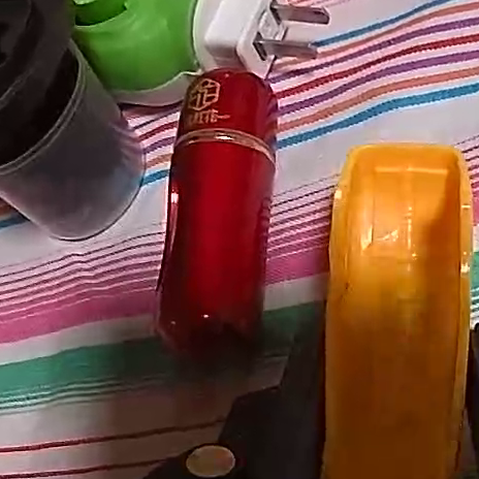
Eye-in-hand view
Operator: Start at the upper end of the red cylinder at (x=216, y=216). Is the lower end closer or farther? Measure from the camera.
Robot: Closer
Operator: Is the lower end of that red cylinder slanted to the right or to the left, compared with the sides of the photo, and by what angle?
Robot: To the left by 5°
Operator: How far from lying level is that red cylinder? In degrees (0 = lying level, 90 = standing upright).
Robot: 6°
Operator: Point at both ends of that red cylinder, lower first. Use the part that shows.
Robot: (x=206, y=363) and (x=232, y=69)
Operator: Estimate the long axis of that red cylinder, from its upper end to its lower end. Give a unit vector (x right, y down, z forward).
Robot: (-0.08, 0.96, -0.25)
